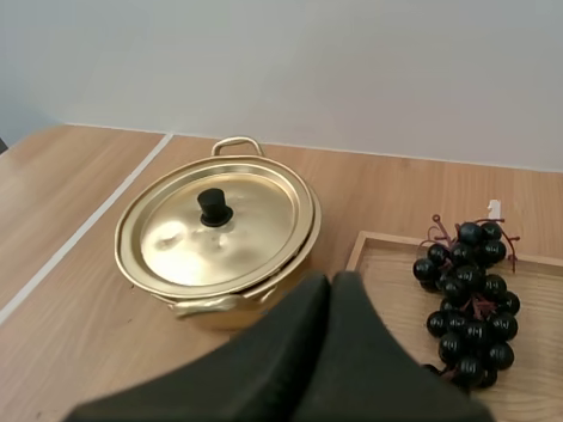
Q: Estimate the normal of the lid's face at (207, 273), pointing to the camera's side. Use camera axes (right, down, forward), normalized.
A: x=-0.18, y=-0.68, z=-0.71
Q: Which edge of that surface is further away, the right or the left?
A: the left edge
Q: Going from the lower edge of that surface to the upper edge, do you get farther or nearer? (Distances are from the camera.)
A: farther
